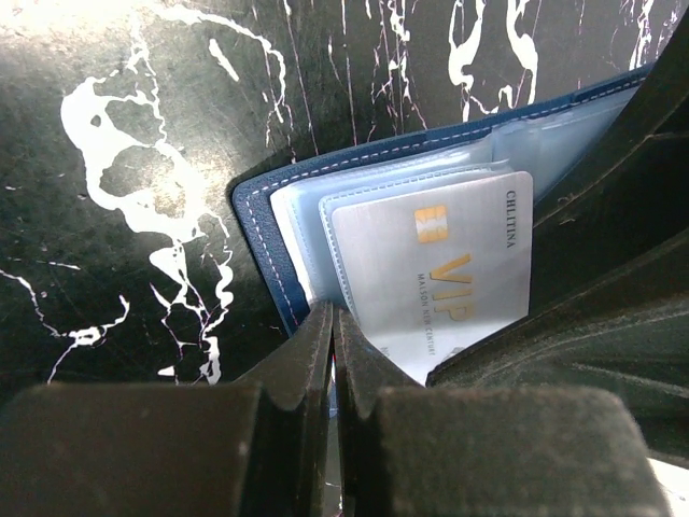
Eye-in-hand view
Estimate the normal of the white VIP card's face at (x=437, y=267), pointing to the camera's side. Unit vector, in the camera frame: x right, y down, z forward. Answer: [-0.09, 0.56, -0.82]
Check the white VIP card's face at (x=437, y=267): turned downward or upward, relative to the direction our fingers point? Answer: Up.
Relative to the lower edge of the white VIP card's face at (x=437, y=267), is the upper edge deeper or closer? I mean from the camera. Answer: Closer.
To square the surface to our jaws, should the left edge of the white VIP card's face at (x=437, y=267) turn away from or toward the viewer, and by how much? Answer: Turn it toward the viewer by 6 deg.
